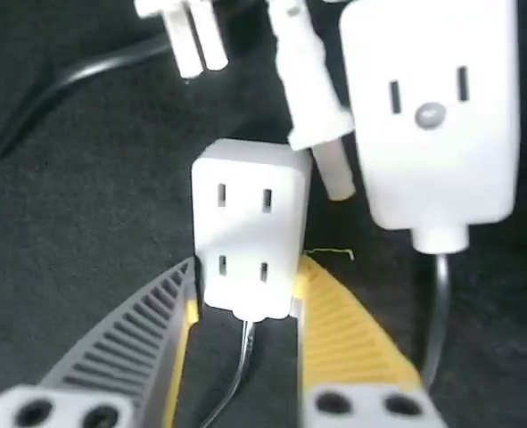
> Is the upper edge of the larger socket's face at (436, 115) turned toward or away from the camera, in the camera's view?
Toward the camera
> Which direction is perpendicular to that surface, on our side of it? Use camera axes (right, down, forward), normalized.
[-0.27, 0.37, -0.89]
